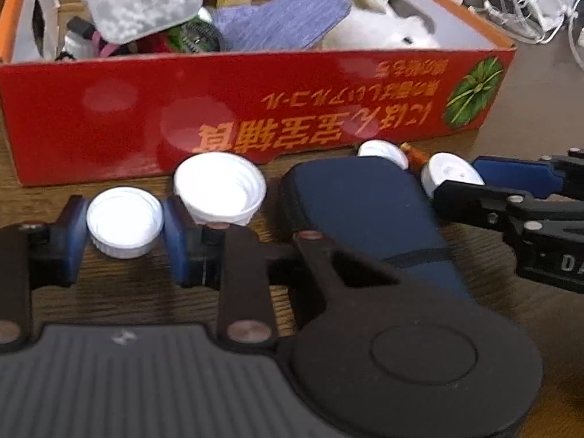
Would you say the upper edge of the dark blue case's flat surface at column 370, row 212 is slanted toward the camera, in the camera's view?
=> No
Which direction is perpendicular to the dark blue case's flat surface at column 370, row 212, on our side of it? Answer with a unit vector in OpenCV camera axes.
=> x=0.04, y=-0.65, z=-0.76
